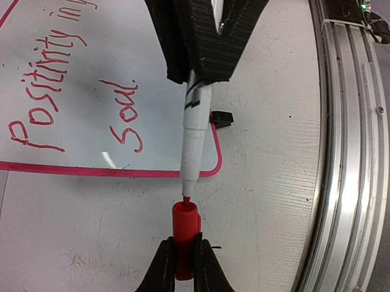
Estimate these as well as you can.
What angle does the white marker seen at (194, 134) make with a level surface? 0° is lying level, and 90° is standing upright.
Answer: 29 degrees
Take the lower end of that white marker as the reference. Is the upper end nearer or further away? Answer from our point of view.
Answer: Nearer
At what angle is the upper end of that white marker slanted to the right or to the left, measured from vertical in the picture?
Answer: 6 degrees right
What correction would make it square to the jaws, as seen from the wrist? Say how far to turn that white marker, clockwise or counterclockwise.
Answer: Turn it 6 degrees CCW
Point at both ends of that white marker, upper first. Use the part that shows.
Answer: (200, 72) and (187, 196)
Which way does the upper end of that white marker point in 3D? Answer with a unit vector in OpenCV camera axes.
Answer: [0.11, -0.96, -0.27]
